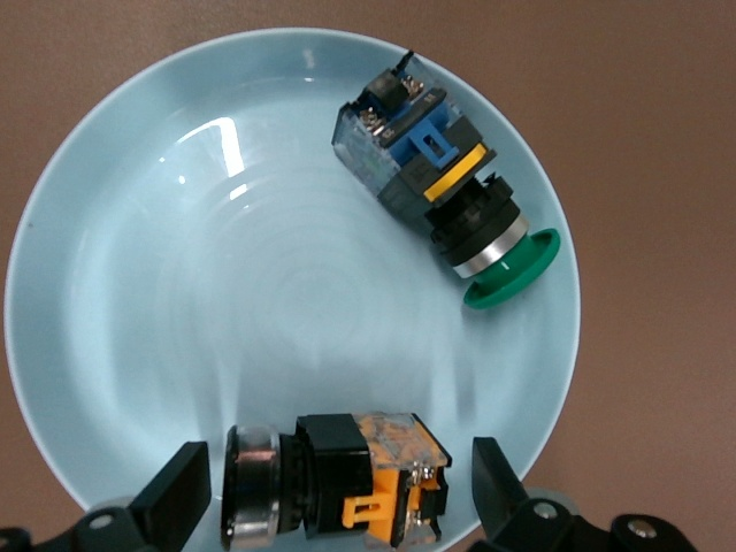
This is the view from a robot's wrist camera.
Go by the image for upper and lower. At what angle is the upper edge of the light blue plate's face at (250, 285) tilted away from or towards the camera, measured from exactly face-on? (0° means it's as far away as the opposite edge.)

2° towards

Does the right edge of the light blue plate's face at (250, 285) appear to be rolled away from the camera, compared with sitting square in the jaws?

Yes

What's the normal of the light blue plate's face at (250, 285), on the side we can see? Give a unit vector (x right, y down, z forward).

[0.14, 0.02, -0.99]

